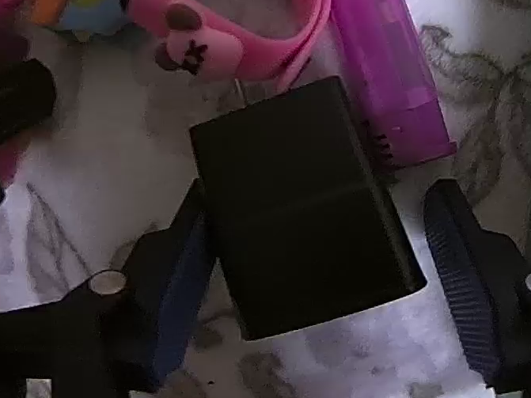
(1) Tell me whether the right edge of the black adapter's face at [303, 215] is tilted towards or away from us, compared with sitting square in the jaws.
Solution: Towards us.
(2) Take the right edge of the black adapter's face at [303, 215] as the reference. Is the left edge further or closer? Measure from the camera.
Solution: Further.
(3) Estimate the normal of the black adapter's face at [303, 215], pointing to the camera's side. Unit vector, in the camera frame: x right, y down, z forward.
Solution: (-0.26, -0.10, -0.96)
